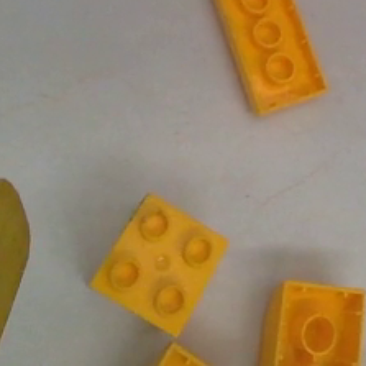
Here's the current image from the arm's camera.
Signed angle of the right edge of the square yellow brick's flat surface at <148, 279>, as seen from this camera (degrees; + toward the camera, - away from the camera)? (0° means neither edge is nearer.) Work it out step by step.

Normal (right, down, forward): x=0.14, y=-0.09, z=-0.99
Result: -6

